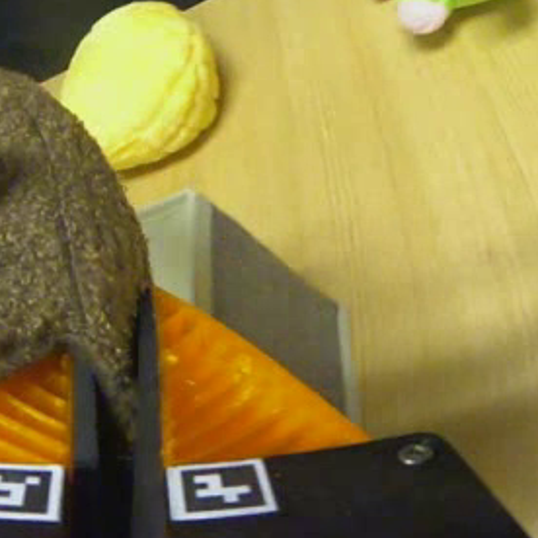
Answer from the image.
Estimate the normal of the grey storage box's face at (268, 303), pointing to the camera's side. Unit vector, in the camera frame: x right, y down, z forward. x=0.91, y=-0.24, z=-0.33
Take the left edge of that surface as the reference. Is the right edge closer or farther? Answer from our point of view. farther
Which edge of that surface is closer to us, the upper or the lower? lower
